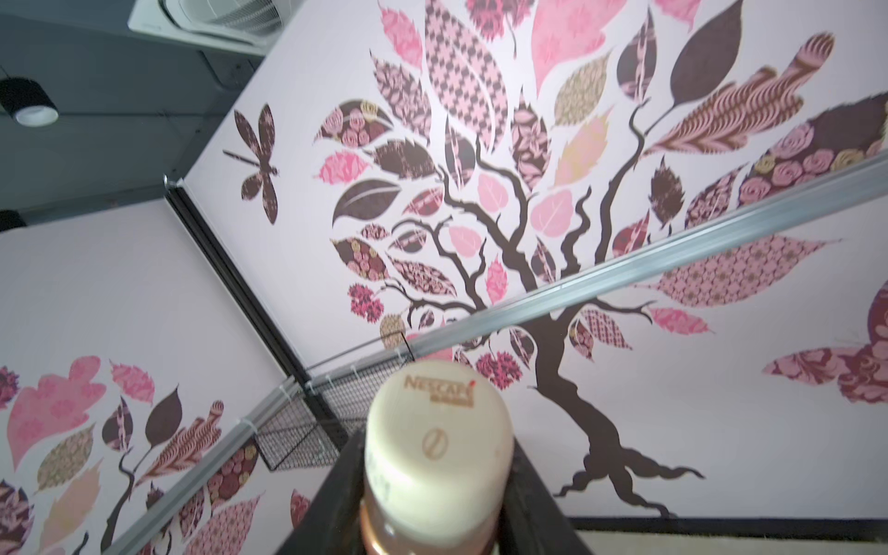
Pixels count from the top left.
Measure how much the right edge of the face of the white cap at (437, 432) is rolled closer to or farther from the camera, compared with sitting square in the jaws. farther by 4 deg
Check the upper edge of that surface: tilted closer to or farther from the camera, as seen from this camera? farther
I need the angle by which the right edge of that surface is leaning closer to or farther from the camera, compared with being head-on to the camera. farther by 5 deg
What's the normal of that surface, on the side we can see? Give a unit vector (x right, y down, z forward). x=0.09, y=-0.75, z=-0.66
